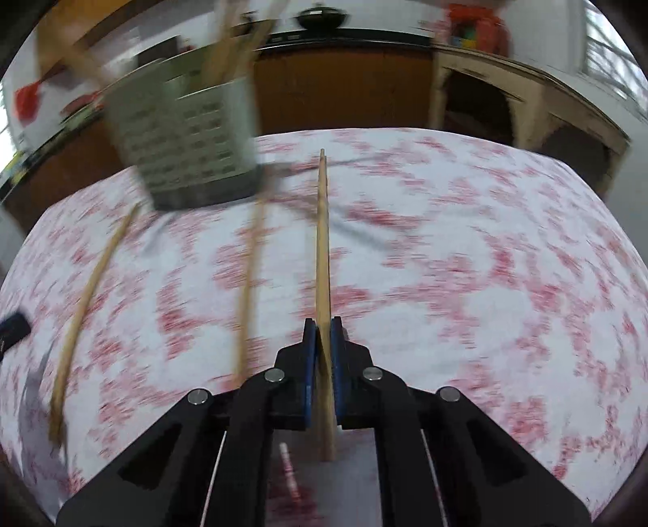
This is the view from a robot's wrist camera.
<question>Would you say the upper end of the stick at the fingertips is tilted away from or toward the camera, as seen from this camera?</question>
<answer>Away</answer>
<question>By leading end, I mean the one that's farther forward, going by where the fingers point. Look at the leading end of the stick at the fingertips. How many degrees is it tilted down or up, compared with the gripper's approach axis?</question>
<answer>Up by 35 degrees</answer>
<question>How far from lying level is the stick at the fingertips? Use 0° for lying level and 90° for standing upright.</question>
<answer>0 degrees</answer>
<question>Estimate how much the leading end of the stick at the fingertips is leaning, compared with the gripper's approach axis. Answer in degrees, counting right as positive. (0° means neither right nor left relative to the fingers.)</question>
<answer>-1</answer>
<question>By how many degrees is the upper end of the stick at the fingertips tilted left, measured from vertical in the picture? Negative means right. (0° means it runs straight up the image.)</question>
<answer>1</answer>
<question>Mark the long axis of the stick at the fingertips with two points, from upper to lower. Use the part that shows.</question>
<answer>(x=322, y=149) and (x=325, y=460)</answer>
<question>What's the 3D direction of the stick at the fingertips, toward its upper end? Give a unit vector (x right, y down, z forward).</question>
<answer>(-0.01, -0.77, 0.64)</answer>
